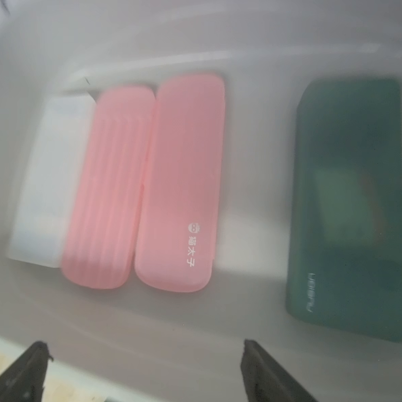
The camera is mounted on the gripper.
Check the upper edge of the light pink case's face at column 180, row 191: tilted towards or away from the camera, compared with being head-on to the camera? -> Away.
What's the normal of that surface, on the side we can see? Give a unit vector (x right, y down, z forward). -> (-0.02, -0.24, -0.97)
